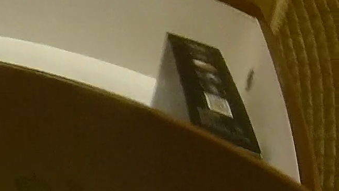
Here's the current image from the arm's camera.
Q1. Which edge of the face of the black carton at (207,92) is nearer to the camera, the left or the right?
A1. Left.

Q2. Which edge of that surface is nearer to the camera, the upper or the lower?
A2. Lower.

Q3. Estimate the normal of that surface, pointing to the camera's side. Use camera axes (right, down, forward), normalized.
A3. x=0.24, y=-0.84, z=-0.49

